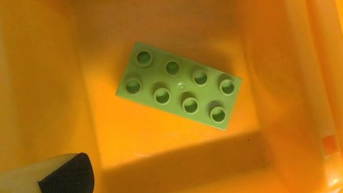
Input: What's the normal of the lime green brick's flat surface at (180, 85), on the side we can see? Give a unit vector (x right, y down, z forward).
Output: x=0.00, y=0.08, z=-1.00
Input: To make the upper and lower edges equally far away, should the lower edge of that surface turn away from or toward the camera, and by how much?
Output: turn it toward the camera by 2 degrees
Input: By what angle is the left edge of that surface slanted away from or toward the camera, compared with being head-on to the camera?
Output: toward the camera by 1 degree
